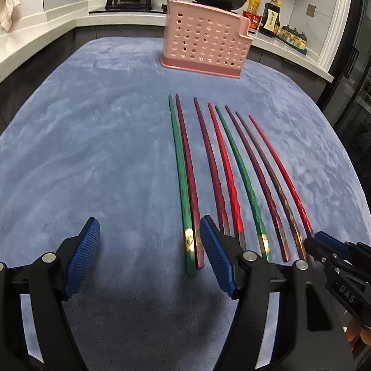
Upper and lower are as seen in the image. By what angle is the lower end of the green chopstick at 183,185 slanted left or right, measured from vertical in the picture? right by 7 degrees
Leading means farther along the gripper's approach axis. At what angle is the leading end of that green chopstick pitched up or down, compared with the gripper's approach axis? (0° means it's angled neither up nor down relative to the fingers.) up by 38 degrees
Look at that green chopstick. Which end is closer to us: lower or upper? the lower end
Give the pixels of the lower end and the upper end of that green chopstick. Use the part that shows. 191,275 and 169,95
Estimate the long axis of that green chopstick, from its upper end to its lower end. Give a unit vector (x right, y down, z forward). [0.11, 0.85, -0.51]
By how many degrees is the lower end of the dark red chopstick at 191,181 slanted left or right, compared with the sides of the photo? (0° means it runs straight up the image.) right by 8 degrees
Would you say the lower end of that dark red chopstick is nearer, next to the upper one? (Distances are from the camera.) yes
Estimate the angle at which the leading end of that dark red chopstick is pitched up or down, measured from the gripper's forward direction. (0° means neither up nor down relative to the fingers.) up by 38 degrees
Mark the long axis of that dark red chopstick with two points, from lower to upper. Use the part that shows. 200,269 and 176,94
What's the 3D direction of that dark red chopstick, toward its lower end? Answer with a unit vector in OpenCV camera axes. [0.10, 0.85, -0.51]
